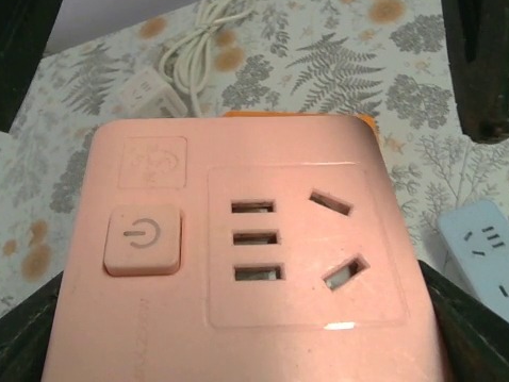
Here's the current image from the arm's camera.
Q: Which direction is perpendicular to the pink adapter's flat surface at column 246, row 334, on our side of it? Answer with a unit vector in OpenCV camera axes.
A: x=0.06, y=-0.59, z=-0.81
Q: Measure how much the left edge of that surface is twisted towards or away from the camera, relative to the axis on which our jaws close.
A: 3 degrees towards.
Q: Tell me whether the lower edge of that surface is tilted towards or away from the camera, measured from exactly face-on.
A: Towards.
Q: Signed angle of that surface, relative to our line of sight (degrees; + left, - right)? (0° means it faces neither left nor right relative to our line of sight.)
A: -3
